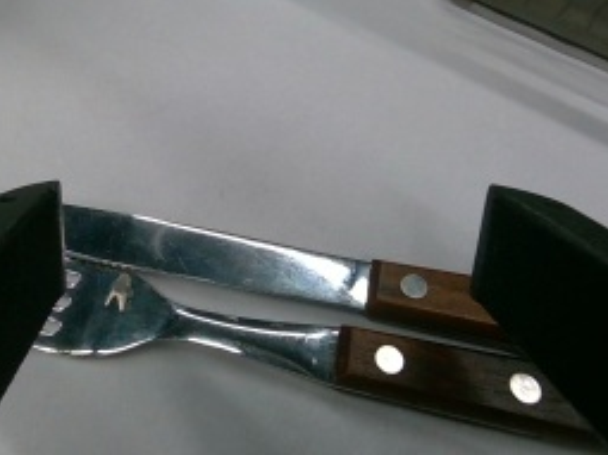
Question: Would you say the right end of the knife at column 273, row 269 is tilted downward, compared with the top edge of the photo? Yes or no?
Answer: Yes.

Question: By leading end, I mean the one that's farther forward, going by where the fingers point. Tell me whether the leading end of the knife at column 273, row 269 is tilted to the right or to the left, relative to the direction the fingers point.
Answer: To the left.

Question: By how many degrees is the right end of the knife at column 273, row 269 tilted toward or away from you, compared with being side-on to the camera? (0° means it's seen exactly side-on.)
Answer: 8 degrees toward me.

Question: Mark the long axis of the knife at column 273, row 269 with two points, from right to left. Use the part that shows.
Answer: column 512, row 316 and column 60, row 226

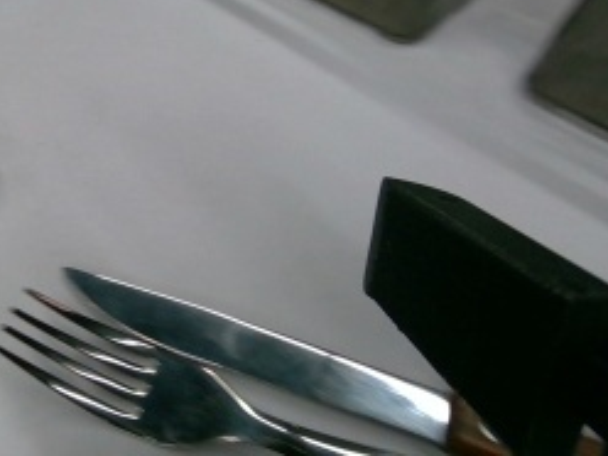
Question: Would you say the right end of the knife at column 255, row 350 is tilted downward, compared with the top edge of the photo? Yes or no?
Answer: Yes.

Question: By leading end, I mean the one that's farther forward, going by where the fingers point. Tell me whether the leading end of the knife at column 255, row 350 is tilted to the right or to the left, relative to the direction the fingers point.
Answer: To the left.

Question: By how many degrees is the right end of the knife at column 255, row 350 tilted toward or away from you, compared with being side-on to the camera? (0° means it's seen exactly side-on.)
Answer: 1 degree toward me.

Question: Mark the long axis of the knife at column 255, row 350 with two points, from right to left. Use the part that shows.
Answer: column 509, row 445 and column 61, row 279

